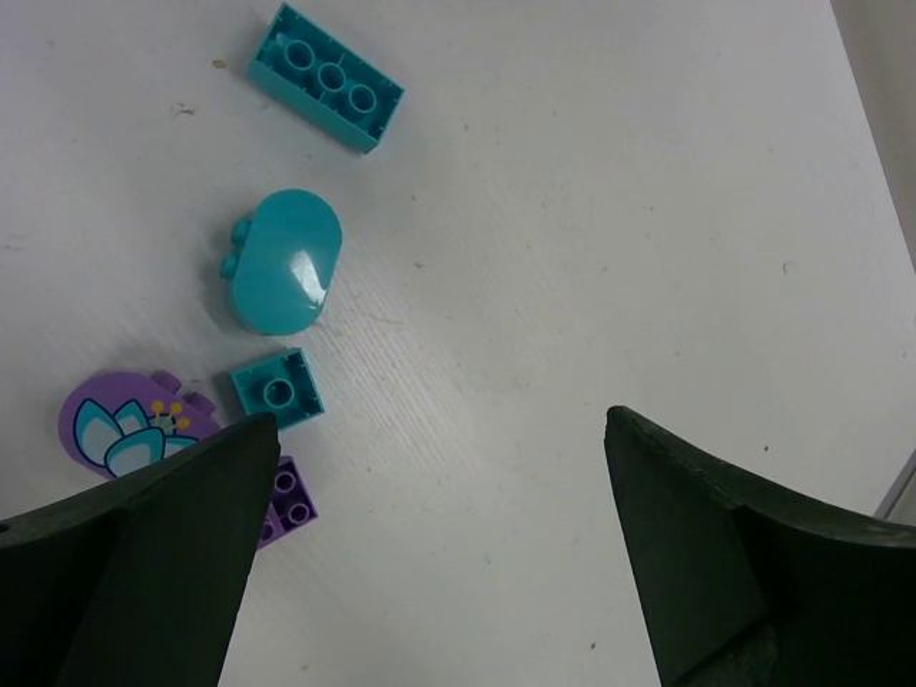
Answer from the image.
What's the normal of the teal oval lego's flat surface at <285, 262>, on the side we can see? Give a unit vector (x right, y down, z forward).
[0.46, 0.01, -0.89]
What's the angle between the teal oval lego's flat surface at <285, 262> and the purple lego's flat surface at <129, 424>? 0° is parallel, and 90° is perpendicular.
1 deg
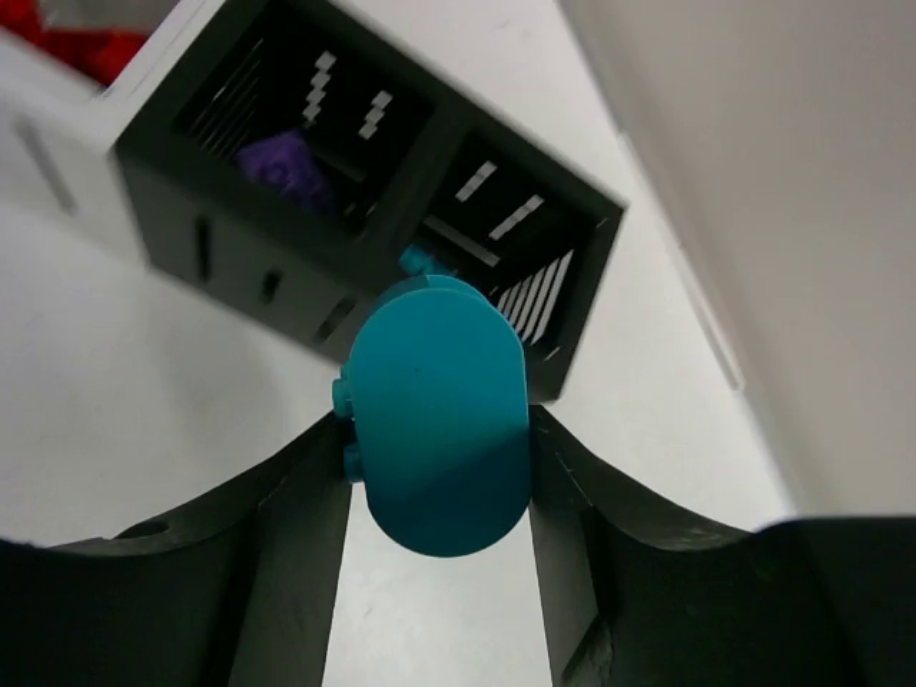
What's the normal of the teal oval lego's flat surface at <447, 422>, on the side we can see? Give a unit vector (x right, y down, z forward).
[0.07, 0.13, -0.99]
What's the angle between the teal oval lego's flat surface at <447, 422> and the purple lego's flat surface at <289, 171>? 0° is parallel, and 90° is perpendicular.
15 deg
